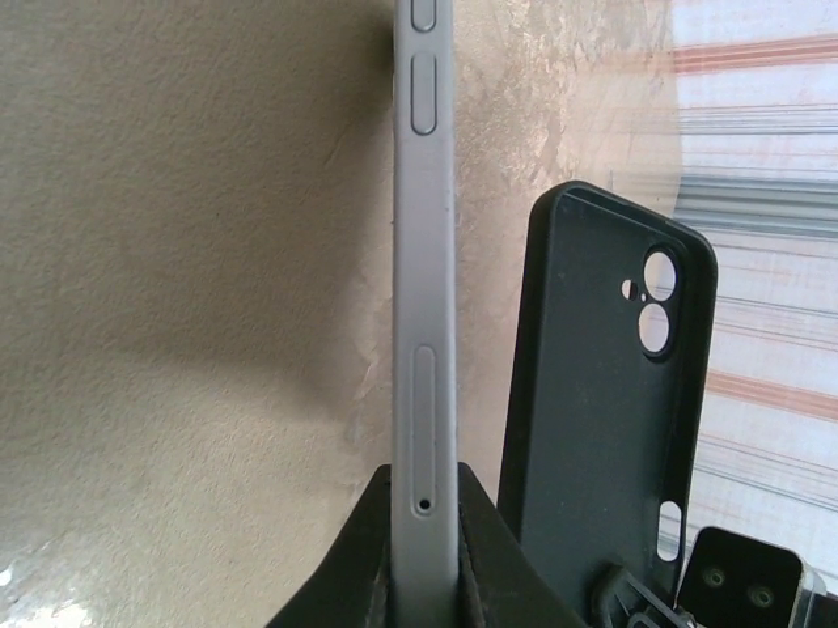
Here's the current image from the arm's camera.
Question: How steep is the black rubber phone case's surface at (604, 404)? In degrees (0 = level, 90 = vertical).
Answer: 29 degrees.

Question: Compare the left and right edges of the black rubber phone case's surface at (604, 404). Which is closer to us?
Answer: The left edge.

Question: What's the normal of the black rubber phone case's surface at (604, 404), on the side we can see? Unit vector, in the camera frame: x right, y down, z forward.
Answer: x=0.52, y=0.01, z=-0.86

